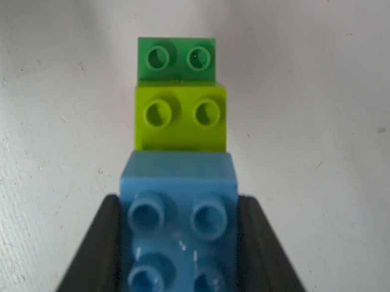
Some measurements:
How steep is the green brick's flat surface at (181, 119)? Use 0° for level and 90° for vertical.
6°
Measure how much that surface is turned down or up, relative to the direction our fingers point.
Up by 27°
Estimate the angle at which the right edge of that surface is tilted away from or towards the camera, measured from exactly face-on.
Away from the camera by 1°
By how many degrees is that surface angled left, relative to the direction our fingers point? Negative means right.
-1
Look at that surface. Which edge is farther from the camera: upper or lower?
The lower edge
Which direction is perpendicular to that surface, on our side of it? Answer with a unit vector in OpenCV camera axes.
(0.06, 0.32, -0.95)
